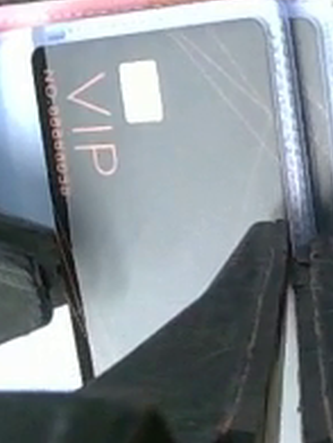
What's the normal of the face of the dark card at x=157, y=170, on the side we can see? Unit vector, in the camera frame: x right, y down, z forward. (-0.57, 0.28, -0.77)
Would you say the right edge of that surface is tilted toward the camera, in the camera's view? yes
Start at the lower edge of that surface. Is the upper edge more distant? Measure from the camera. no
